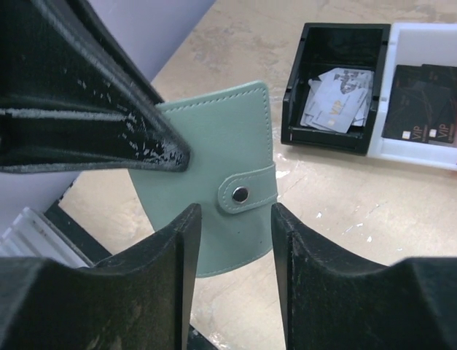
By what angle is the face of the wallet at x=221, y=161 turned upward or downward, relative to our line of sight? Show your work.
Normal (right, down, forward): (0.24, 0.45, -0.86)
Result: Downward by 25 degrees.
